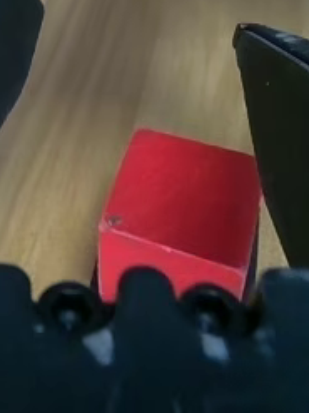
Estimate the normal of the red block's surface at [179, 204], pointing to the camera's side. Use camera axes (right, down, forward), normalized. x=-0.04, y=-0.61, z=-0.79
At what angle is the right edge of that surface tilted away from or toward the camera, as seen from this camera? 1 degree toward
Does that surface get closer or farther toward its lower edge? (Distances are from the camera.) closer
